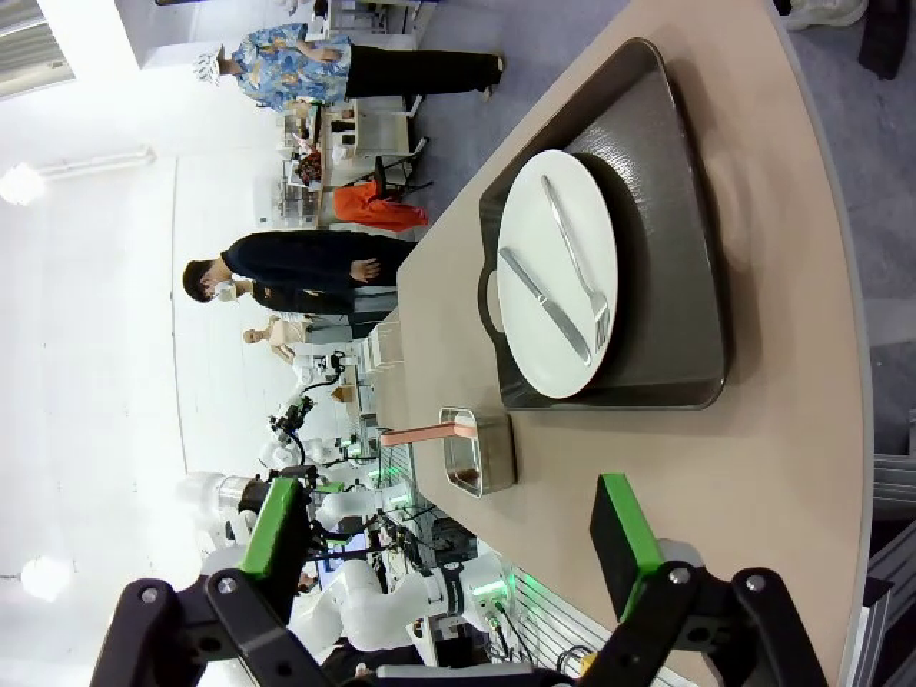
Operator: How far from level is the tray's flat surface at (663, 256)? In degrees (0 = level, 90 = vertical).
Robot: 4 deg
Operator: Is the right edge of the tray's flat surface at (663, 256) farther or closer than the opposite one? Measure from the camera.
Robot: closer
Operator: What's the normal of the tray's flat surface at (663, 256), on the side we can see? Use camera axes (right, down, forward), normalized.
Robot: (-0.92, 0.07, -0.38)
